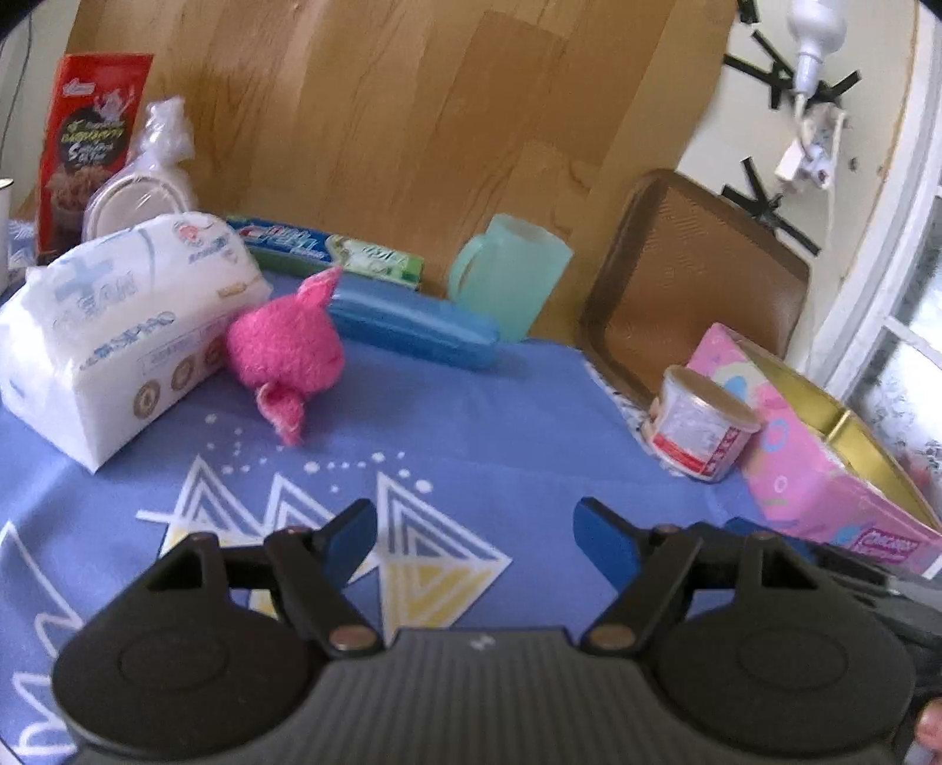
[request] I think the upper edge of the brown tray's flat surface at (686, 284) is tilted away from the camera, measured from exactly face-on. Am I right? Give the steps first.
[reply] Normal (right, down, forward): (0.15, 0.43, -0.89)
Result: No.
